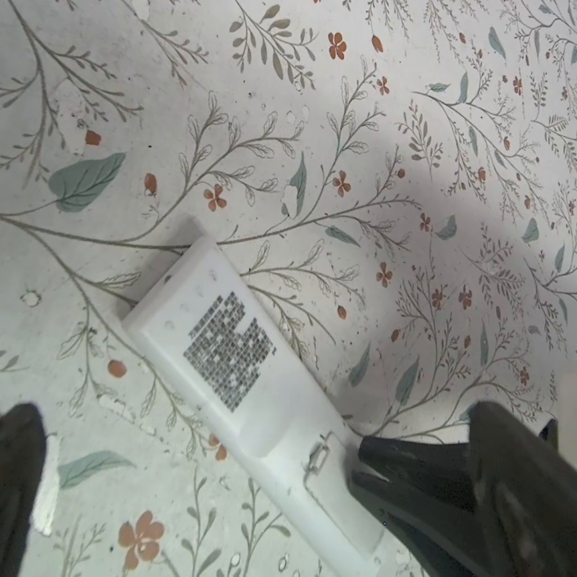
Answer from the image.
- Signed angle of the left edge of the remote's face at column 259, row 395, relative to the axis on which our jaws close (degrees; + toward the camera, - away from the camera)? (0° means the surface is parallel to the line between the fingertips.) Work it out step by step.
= Normal (right, down, forward): x=0.63, y=0.07, z=-0.78
Line between the fingertips: x=1.00, y=-0.01, z=0.07
Result: 35
